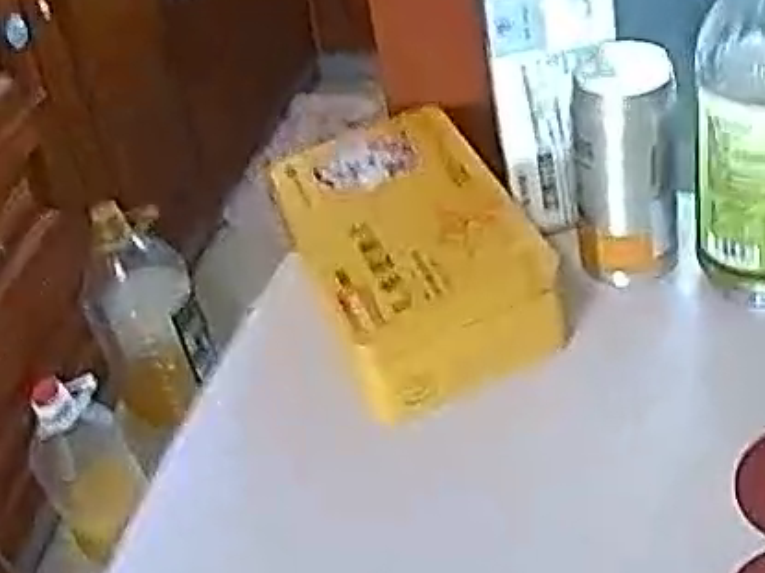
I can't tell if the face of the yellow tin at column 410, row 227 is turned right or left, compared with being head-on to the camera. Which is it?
Left

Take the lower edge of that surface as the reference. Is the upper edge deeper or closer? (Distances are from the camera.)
Deeper

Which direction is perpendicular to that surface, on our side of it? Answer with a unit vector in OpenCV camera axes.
(-0.21, -0.77, -0.61)

